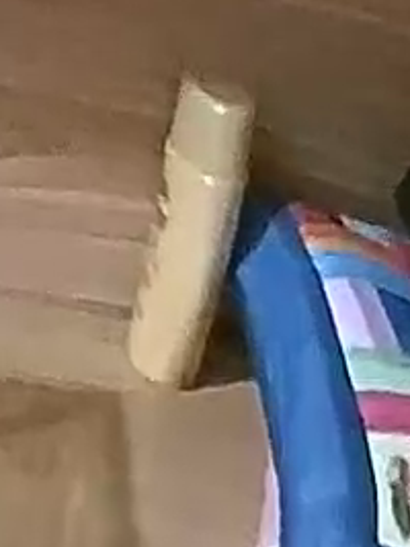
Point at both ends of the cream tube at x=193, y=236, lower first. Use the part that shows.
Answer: x=156, y=388 and x=221, y=82
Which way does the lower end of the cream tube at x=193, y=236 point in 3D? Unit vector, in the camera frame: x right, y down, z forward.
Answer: [-0.24, 0.87, 0.43]
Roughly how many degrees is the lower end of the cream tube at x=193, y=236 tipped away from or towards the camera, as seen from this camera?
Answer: Away by 25 degrees
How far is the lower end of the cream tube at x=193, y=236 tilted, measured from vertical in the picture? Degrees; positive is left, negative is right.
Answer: 12
